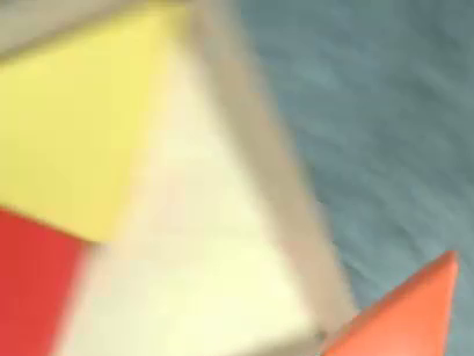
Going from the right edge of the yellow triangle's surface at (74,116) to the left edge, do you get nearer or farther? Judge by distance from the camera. Farther.
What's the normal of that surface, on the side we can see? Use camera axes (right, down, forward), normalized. x=-0.13, y=0.08, z=-0.99
